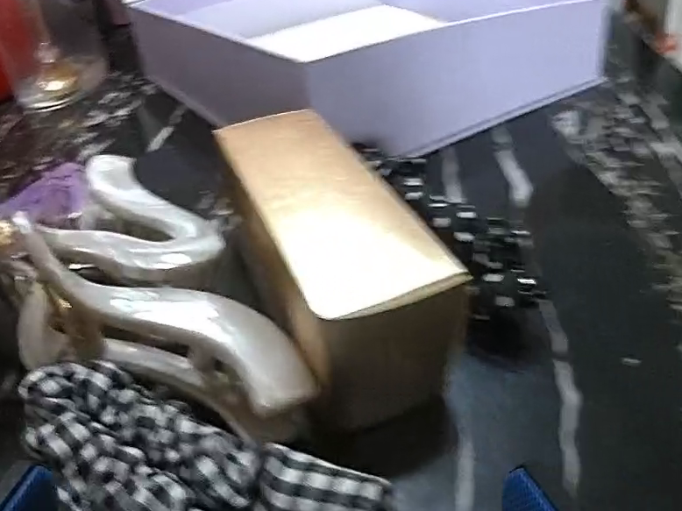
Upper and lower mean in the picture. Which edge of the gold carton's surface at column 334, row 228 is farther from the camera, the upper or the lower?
Upper
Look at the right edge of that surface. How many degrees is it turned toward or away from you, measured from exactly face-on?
6° toward
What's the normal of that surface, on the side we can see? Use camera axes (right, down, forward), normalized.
x=-0.05, y=-0.77, z=-0.64
